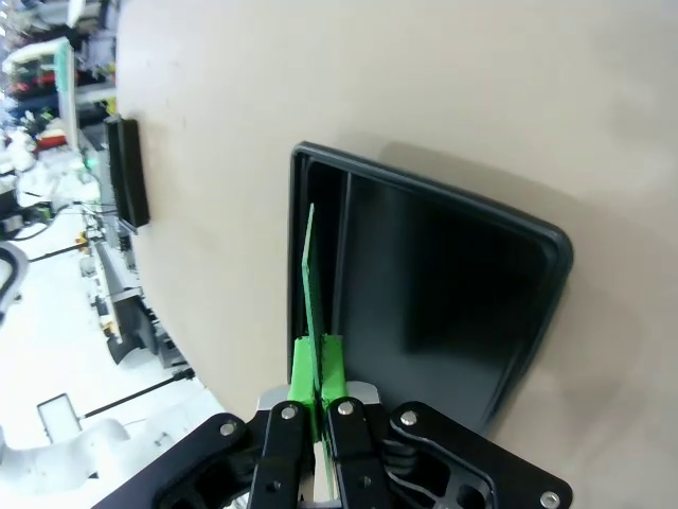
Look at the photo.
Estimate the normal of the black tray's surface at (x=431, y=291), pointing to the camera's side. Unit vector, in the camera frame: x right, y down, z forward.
x=-0.74, y=0.26, z=-0.62
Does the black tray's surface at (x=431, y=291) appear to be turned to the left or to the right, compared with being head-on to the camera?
left
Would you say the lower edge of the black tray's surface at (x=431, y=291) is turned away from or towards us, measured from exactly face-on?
away
